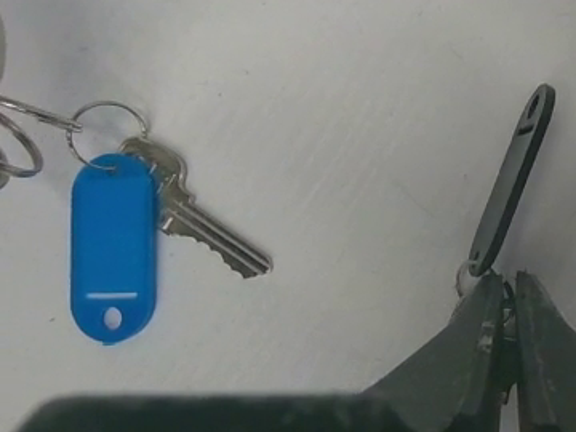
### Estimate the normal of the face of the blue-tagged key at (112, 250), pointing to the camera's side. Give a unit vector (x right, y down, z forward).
[-0.35, -0.06, -0.94]

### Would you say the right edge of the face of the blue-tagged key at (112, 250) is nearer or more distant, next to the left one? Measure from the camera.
nearer

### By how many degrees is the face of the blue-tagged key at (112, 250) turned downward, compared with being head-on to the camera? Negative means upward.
-1

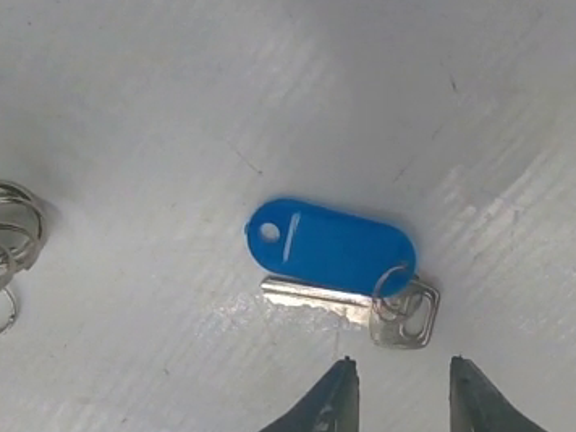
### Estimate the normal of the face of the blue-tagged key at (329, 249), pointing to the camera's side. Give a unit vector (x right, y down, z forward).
[-0.14, 0.18, -0.97]

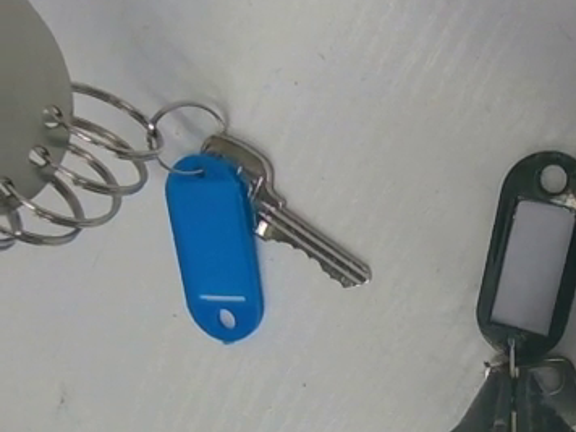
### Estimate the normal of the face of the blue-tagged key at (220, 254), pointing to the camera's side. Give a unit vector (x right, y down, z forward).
[-0.46, 0.21, -0.86]

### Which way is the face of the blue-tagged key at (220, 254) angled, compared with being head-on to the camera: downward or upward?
down

